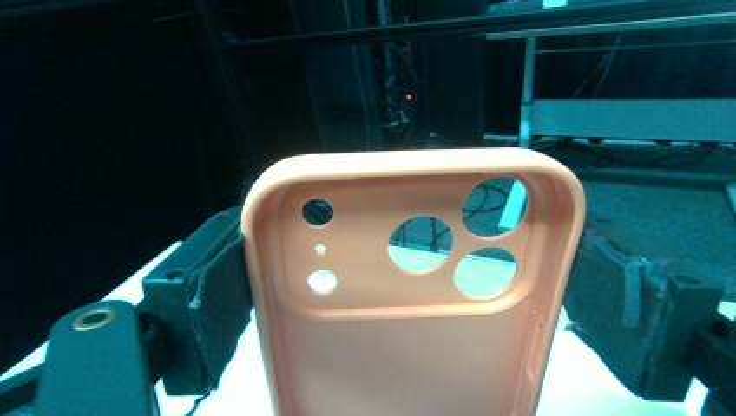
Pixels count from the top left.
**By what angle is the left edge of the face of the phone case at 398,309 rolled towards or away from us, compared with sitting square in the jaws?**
1 degree towards us

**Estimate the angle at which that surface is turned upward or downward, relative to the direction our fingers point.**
0 degrees

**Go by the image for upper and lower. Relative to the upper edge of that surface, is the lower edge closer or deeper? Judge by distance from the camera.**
deeper

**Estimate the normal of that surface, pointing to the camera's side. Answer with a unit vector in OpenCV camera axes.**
[0.02, 0.31, -0.95]

